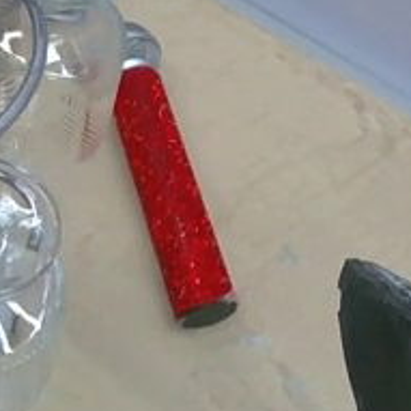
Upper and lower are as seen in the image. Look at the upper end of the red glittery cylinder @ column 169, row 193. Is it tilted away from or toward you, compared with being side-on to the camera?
Away from me.
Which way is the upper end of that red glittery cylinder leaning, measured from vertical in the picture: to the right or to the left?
To the left.
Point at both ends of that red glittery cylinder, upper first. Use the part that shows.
column 129, row 63 and column 210, row 324
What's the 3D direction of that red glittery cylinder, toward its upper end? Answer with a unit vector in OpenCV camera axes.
x=-0.28, y=-0.84, z=0.46
